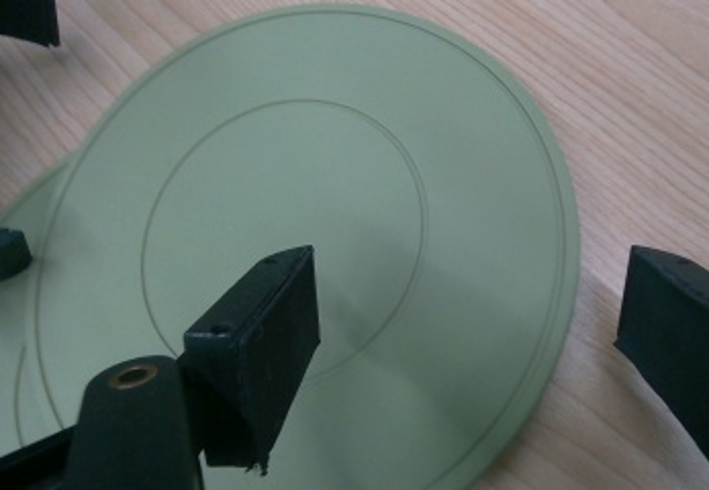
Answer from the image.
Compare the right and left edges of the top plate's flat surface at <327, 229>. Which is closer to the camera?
right

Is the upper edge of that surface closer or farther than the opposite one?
farther

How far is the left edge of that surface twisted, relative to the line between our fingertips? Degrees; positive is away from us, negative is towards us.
6

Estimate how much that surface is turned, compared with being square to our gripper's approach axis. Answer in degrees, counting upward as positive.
33

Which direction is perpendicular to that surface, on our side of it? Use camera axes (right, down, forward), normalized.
[-0.27, -0.26, -0.93]

